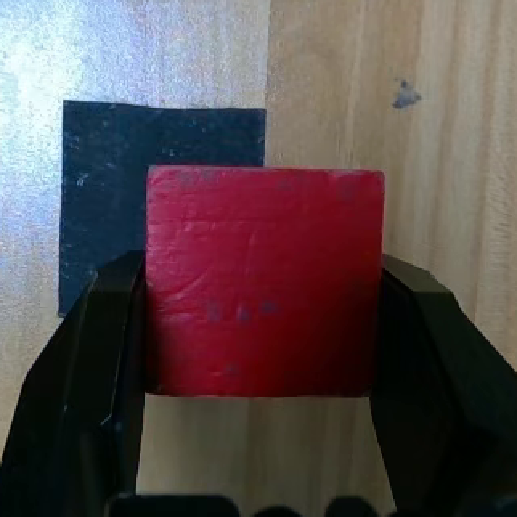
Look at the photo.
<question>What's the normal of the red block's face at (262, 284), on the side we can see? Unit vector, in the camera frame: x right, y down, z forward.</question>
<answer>x=0.13, y=0.13, z=-0.98</answer>
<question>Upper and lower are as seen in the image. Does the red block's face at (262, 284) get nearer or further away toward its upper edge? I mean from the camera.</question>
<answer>Nearer.</answer>
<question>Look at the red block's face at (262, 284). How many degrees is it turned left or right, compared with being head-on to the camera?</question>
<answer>8° right.</answer>
